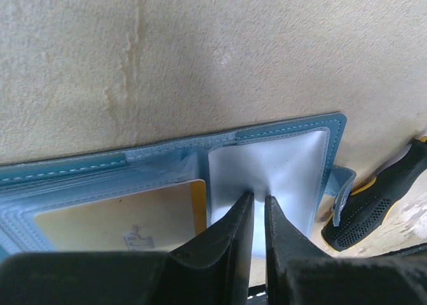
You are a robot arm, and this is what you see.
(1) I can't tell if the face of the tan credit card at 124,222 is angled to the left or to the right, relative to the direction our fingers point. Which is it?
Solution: right
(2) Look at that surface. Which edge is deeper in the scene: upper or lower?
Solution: lower
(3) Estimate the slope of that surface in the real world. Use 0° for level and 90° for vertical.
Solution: 4°
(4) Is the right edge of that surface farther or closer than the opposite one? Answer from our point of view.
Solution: farther
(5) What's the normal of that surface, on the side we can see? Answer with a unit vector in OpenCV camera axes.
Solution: x=0.29, y=0.61, z=-0.74
